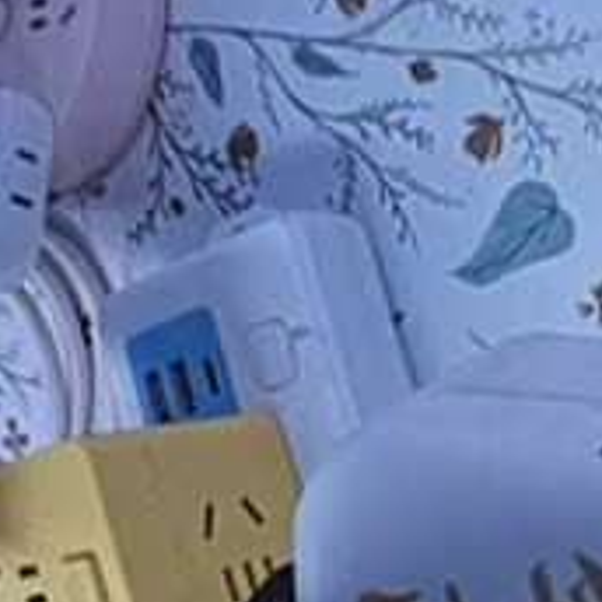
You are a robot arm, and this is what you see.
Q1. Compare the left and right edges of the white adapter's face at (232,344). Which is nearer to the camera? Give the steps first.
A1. Normal (right, down, forward): (-0.65, 0.04, -0.76)
Result: The right edge.

